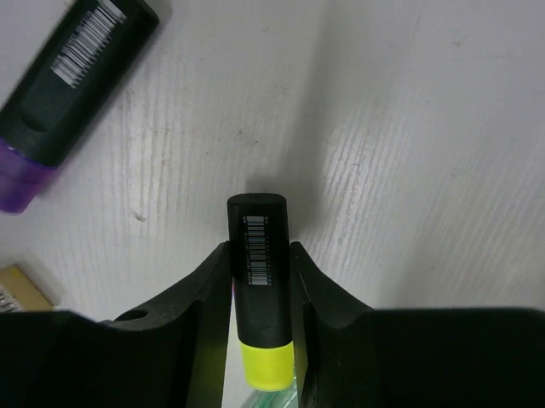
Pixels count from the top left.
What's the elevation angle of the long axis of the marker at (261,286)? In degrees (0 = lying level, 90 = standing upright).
4 degrees
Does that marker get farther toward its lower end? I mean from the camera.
yes
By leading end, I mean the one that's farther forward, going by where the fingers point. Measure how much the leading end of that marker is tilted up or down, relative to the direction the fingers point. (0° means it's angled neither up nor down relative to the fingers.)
62 degrees up
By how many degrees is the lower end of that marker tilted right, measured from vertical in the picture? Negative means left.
3
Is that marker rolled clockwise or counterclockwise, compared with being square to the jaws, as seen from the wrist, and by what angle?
1 degree counterclockwise
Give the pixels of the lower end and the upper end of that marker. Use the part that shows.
(267,391) and (257,193)
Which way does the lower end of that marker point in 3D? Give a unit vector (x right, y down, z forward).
(0.03, 0.93, 0.36)
